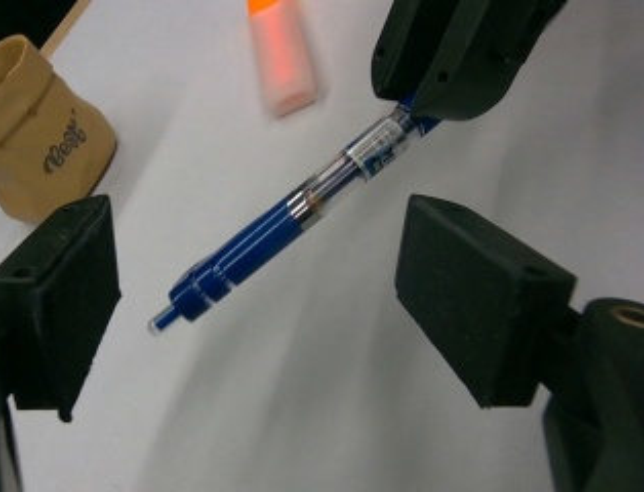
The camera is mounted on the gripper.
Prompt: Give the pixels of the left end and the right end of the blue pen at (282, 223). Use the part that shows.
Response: (150, 329) and (426, 108)

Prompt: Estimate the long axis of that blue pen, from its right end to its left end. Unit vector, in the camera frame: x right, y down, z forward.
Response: x=-0.78, y=0.63, z=-0.08

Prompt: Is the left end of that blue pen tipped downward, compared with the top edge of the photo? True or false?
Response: True.

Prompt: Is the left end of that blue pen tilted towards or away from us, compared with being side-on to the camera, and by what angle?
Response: Towards us by 3 degrees.

